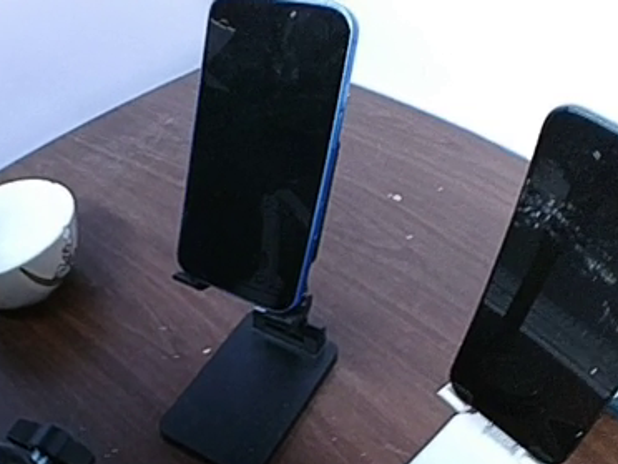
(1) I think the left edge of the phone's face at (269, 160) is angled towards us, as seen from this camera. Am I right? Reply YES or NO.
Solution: NO
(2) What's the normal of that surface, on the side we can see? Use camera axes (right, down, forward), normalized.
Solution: x=-0.42, y=0.17, z=-0.89
